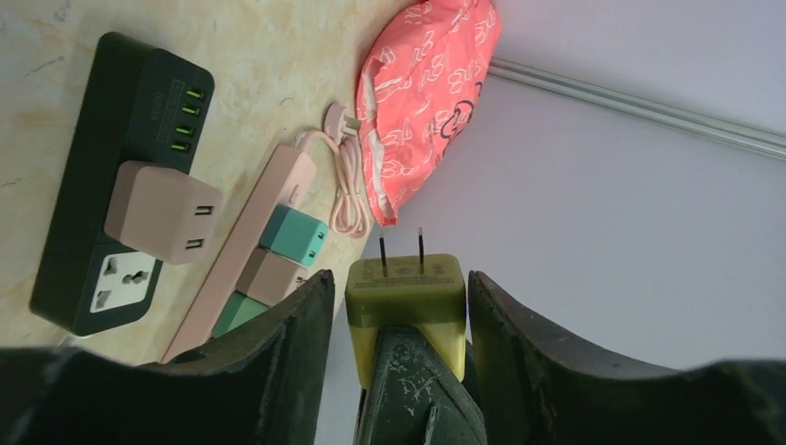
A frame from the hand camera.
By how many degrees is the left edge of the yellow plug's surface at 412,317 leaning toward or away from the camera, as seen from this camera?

toward the camera by 6°

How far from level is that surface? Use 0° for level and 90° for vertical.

67°

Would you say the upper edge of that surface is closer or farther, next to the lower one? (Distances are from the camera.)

closer

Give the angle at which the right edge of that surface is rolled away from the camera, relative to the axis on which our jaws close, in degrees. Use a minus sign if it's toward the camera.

3

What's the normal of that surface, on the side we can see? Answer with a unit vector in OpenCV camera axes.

x=0.04, y=0.41, z=-0.91

